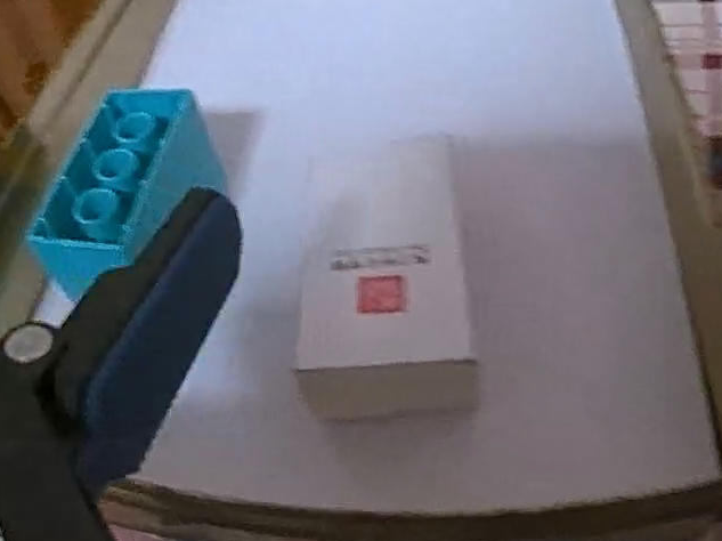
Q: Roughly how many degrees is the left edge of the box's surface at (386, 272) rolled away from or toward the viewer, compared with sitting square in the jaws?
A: 3 deg away
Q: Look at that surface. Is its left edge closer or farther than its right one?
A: farther
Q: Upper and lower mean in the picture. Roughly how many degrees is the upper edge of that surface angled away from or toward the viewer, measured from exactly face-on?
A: 38 deg away
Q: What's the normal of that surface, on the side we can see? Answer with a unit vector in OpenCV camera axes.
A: (-0.17, -0.61, -0.77)
